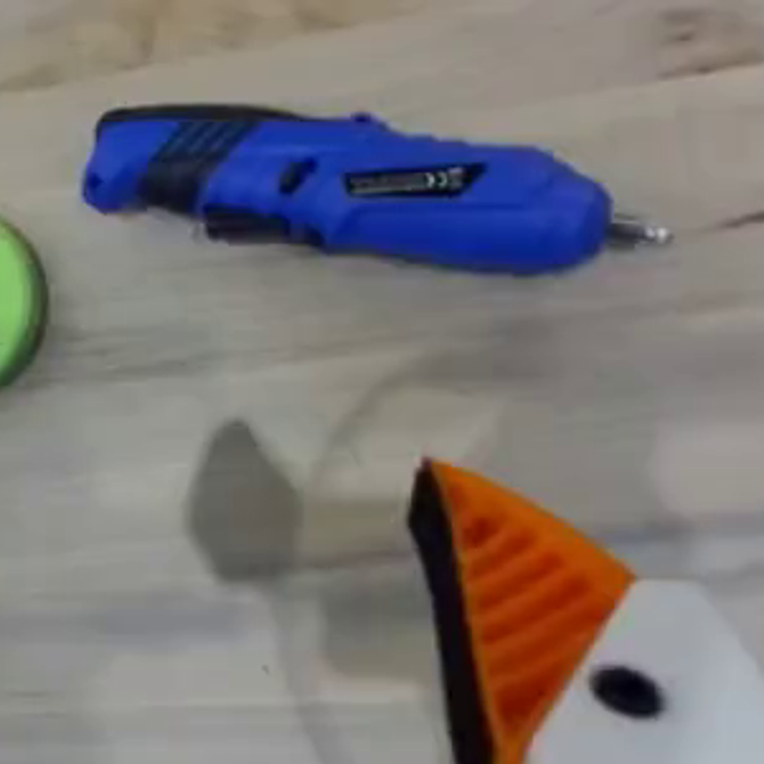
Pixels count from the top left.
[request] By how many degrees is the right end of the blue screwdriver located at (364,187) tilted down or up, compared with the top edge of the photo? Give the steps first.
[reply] Ends: right (669,237); left (88,142)
Result: 9° down
